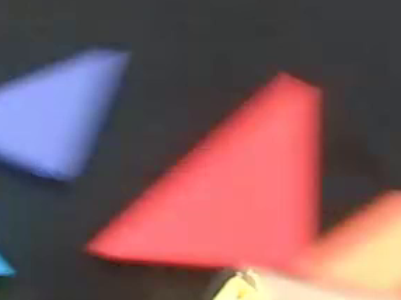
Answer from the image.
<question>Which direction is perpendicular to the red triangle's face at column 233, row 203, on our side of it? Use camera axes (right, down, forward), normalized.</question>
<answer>(0.42, -0.29, -0.86)</answer>
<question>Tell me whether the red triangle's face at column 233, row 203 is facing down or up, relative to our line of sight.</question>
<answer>Up.</answer>
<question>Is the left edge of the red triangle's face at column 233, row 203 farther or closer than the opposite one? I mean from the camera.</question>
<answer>Closer.</answer>
